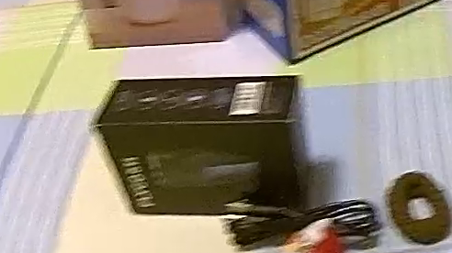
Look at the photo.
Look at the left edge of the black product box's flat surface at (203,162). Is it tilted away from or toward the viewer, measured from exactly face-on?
away
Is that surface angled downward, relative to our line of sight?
yes
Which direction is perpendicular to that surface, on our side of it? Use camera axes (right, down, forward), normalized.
(-0.18, 0.63, -0.76)
